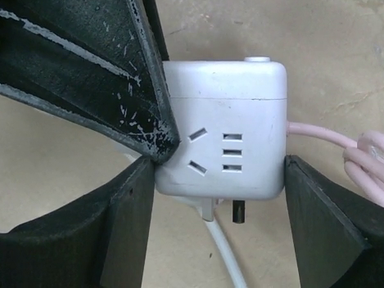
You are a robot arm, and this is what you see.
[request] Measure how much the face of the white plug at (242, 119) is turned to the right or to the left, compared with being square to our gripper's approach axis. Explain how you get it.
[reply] Normal (right, down, forward): [-0.14, 0.21, -0.97]
Fingers: [0.06, -0.81, 0.58]
Result: left by 4 degrees
